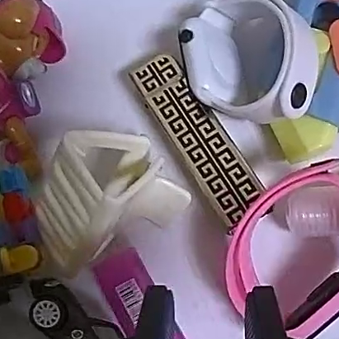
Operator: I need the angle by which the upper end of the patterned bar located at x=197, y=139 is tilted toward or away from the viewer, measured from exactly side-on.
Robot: 21 deg away.
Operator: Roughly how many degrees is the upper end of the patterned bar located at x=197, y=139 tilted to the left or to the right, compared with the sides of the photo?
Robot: 35 deg left.
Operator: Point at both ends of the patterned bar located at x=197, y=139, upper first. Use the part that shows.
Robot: x=142, y=60 and x=251, y=218
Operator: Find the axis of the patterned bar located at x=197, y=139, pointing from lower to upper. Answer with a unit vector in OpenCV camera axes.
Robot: (-0.51, -0.79, 0.34)
